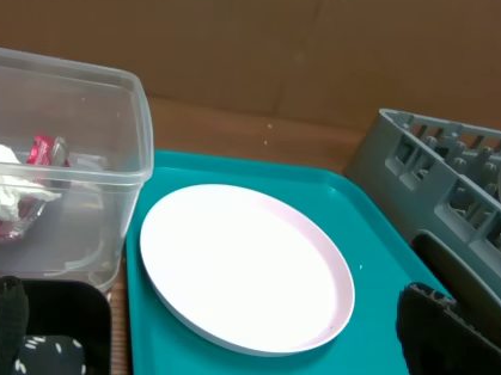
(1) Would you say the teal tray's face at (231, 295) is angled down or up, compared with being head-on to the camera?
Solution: up
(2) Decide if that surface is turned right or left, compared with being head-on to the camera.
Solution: right
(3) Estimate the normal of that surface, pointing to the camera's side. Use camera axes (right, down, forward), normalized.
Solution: [0.33, -0.79, -0.52]
